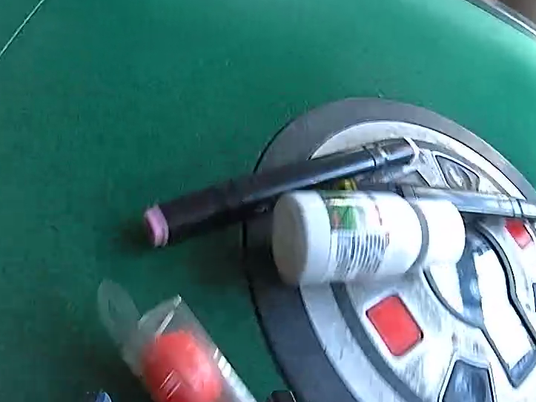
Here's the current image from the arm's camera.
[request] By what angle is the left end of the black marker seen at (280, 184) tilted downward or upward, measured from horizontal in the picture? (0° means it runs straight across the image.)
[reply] 18° down
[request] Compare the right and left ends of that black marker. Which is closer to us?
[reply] Left
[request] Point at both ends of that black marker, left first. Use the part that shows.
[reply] (147, 230) and (414, 143)
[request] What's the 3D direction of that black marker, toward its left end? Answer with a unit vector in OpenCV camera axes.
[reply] x=-0.84, y=0.30, z=-0.45
